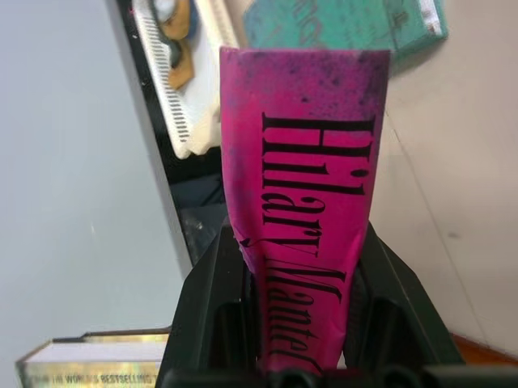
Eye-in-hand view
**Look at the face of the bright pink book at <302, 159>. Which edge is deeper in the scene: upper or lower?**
The lower edge.

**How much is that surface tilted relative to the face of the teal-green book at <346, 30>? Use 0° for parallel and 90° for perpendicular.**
51°.

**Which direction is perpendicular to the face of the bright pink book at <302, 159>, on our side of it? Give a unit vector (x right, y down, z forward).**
(-0.12, 0.32, -0.94)

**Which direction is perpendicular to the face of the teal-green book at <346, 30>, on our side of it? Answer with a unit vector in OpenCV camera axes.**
(-0.85, 0.22, -0.48)

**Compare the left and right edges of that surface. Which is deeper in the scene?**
The left edge.

